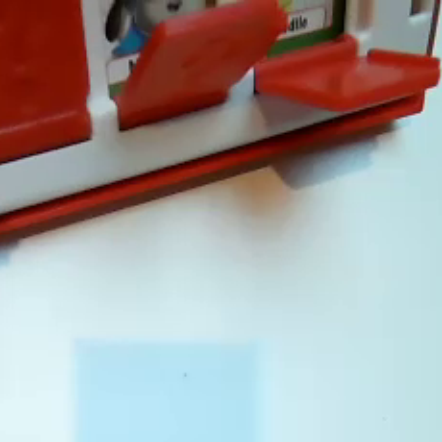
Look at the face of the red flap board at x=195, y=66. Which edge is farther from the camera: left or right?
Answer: right
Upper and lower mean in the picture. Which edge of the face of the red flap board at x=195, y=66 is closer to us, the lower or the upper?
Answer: upper
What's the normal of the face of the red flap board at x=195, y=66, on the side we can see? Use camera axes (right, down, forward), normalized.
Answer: (0.28, 0.93, -0.24)
